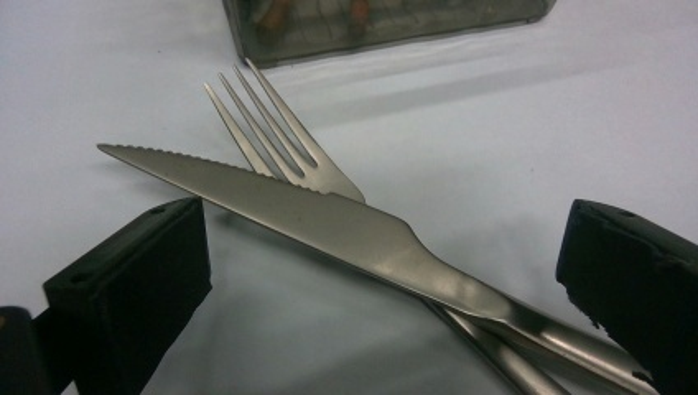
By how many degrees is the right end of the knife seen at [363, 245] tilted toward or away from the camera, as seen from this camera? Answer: Toward the camera by 5°
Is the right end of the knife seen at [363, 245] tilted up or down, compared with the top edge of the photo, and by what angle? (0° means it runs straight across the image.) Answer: Down by 24°
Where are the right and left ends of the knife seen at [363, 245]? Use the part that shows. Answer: [660, 379] and [108, 129]
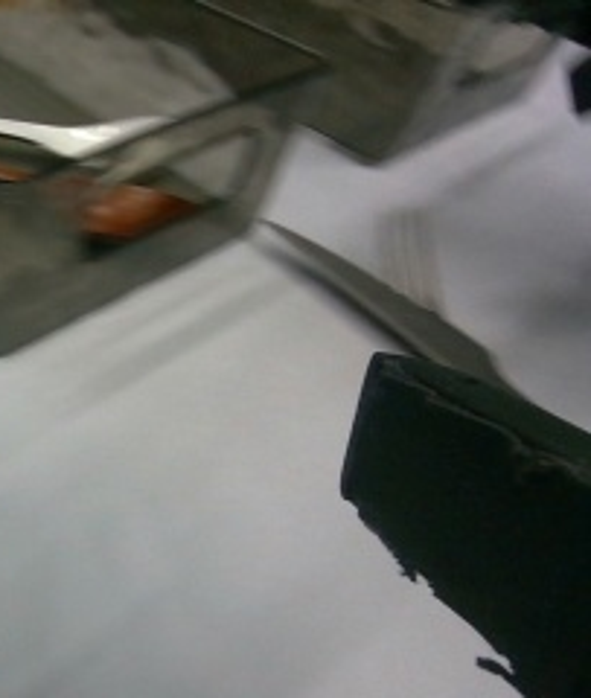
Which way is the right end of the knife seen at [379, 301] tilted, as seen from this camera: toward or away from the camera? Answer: Toward the camera
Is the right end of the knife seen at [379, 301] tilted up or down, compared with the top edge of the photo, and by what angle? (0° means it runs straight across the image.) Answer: Down by 33°
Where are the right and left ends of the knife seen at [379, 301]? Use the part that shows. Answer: [517, 390] and [263, 226]
